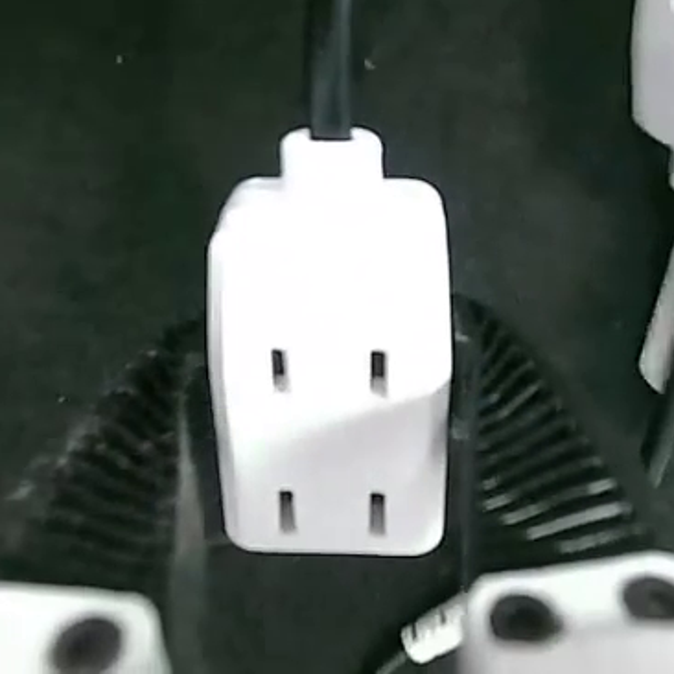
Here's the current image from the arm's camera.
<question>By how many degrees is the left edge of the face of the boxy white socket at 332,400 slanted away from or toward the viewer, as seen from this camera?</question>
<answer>0 degrees.</answer>
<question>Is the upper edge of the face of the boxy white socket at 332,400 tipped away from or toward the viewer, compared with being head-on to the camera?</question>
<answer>Toward.</answer>
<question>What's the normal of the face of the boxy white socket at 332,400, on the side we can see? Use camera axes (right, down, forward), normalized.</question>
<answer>(0.00, 0.46, -0.89)</answer>
